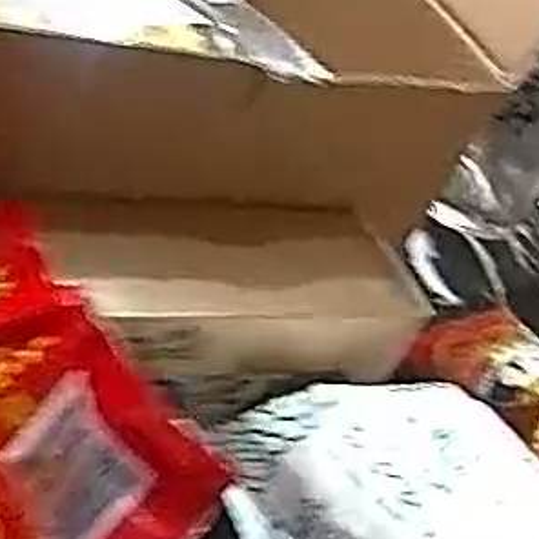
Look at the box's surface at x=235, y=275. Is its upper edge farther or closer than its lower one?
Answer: Farther.
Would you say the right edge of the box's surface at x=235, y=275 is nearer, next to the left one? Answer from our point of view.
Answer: No.
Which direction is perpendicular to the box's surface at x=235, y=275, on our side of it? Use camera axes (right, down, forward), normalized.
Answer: x=0.46, y=-0.69, z=-0.56
